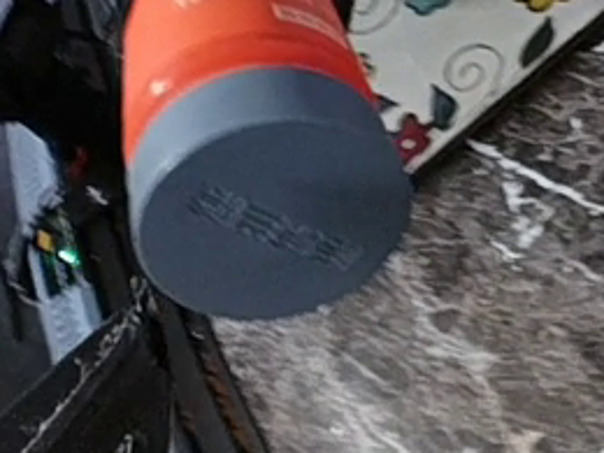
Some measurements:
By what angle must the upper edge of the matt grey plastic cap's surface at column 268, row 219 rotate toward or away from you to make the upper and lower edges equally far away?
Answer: turn it away from me by 38°
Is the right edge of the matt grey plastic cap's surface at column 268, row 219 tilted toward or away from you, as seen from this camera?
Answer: away
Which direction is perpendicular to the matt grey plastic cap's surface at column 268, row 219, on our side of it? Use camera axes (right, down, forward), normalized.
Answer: x=0.20, y=0.62, z=-0.76
